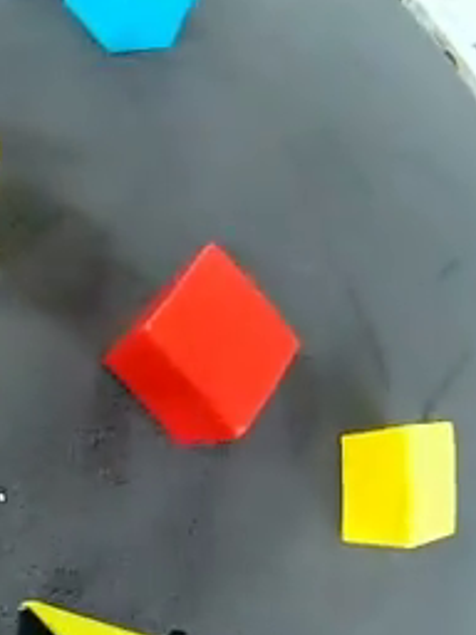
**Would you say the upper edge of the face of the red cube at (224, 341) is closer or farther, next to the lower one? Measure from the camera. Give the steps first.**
Normal (right, down, forward): x=0.51, y=-0.29, z=-0.81
Result: farther

